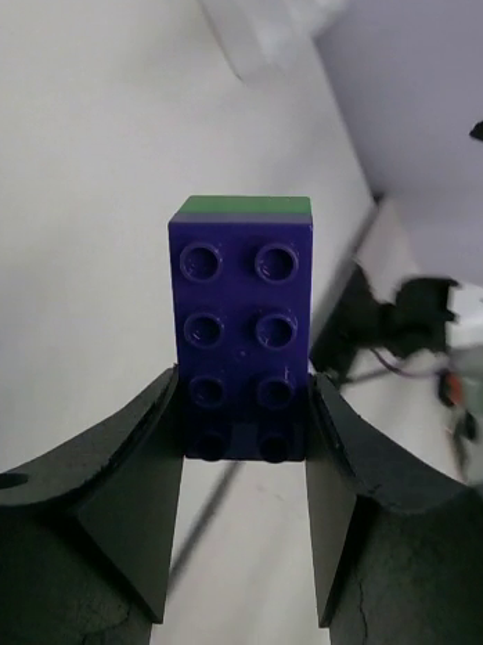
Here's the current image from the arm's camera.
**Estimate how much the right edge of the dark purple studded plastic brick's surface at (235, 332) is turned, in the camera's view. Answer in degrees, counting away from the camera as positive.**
-5

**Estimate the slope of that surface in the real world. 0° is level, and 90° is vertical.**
61°

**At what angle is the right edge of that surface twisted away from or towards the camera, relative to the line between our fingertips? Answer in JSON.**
{"direction": "towards", "degrees": 1}

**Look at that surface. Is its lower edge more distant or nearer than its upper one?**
more distant

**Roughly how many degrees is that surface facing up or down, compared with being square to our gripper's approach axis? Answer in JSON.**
{"direction": "up", "degrees": 29}

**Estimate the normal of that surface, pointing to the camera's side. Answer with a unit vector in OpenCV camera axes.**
(-0.07, 0.37, -0.92)

